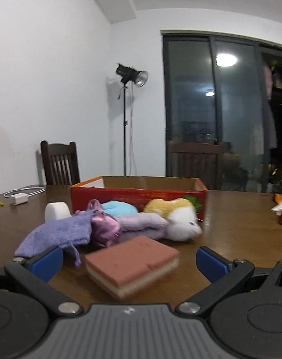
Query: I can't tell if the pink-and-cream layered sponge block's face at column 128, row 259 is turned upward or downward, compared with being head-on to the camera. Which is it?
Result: up
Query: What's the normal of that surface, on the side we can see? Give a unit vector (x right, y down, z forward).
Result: (0.00, -0.99, -0.15)
